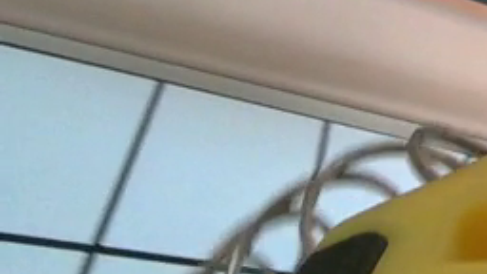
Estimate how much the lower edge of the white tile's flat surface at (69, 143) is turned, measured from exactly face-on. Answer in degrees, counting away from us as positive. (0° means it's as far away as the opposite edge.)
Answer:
-29
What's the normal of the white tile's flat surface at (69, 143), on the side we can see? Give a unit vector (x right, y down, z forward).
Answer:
x=0.25, y=-0.49, z=-0.84
